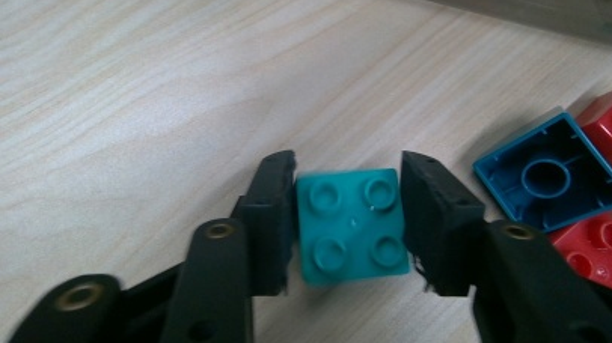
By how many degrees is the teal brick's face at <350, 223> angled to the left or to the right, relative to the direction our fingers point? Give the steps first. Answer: Normal (right, down, forward): x=0.07, y=-0.14, z=-0.99
Fingers: x=0.04, y=-0.33, z=0.94
Result: to the right by 7°
